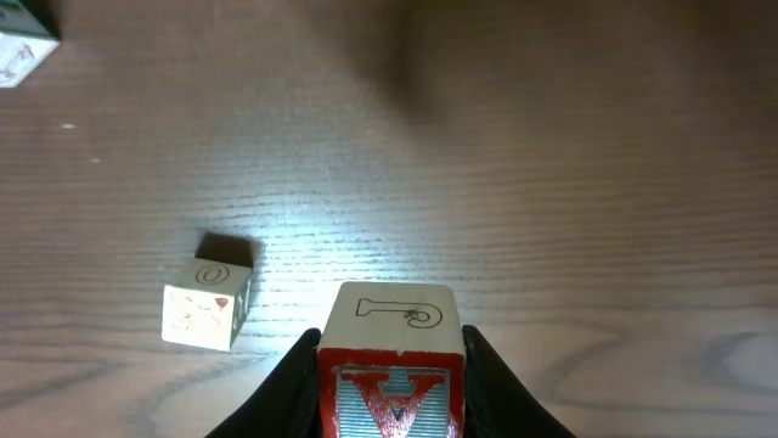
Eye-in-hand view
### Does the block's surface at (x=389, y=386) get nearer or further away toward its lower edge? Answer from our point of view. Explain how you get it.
Normal (right, down, forward): (-0.03, 0.17, -0.98)
Result: Further away

